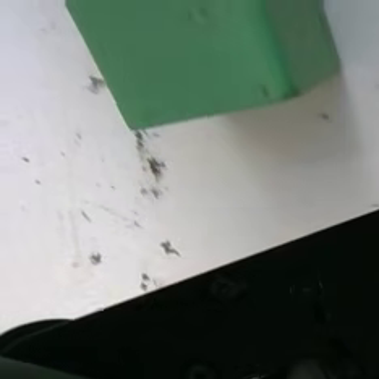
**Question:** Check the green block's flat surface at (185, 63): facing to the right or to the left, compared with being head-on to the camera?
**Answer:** left

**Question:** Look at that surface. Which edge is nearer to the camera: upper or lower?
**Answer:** upper

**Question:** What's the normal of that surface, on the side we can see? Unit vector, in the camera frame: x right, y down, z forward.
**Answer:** [-0.46, 0.35, -0.81]

